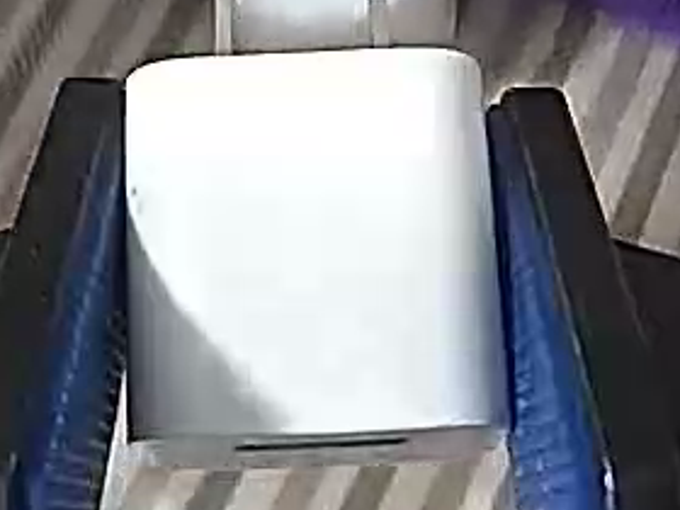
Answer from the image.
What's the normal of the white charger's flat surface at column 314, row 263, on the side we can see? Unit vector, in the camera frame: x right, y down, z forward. [-0.07, -0.16, -0.98]
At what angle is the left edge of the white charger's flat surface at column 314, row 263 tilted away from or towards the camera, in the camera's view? away from the camera by 5°
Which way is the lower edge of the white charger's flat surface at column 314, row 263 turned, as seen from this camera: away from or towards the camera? towards the camera
